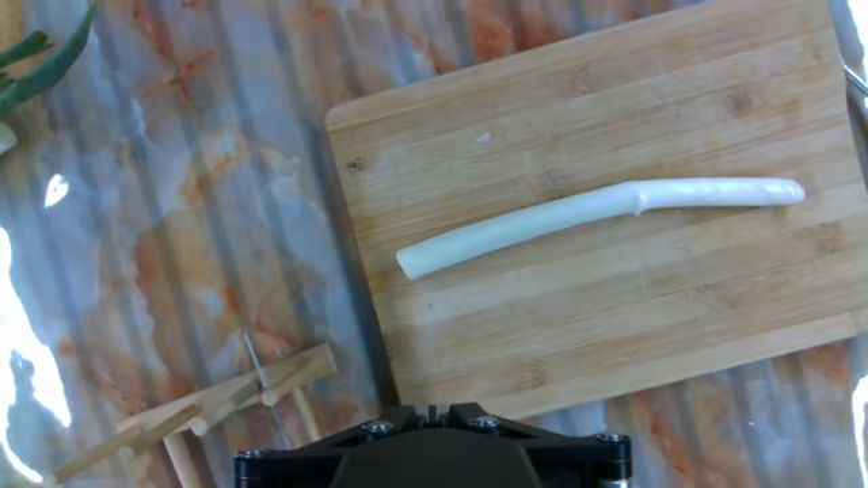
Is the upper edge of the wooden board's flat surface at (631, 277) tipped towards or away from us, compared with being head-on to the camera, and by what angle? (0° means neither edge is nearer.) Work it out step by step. Normal (right, down, forward): [-0.05, 0.03, -1.00]
Result: 5 degrees towards us
